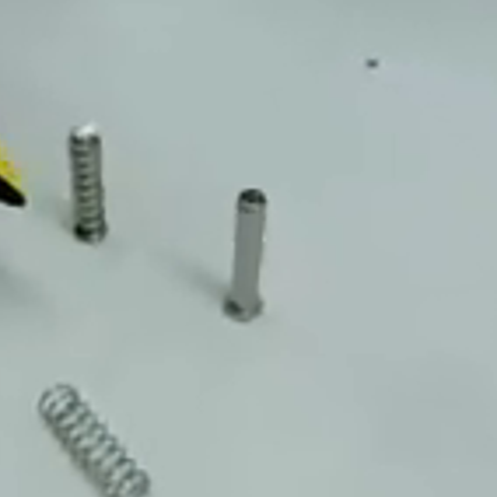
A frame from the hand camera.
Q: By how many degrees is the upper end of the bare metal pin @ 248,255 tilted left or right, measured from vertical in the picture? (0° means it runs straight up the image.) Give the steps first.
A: Ends: upper 253,190; lower 242,320
Result: right by 5°
